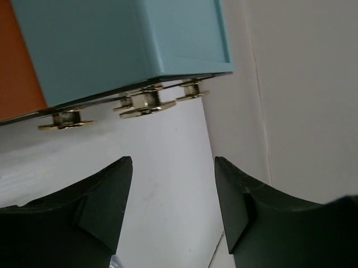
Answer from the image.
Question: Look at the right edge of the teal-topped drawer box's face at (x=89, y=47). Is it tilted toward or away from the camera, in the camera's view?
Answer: toward

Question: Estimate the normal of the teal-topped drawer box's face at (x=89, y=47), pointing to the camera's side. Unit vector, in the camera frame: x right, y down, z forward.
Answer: (-0.38, 0.29, -0.88)

